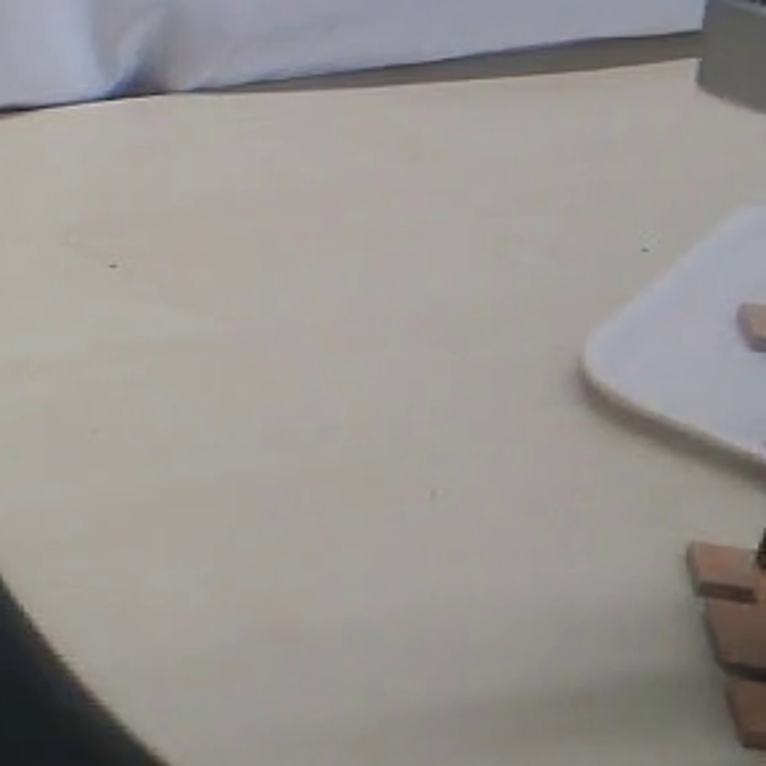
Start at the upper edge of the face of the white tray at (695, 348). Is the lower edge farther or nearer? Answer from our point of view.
nearer
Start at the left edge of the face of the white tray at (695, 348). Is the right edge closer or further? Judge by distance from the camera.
further
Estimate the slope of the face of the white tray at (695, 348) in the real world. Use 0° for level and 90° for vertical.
0 deg
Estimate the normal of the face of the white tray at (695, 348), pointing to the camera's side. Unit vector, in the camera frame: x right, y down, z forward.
[0.11, -0.83, -0.55]
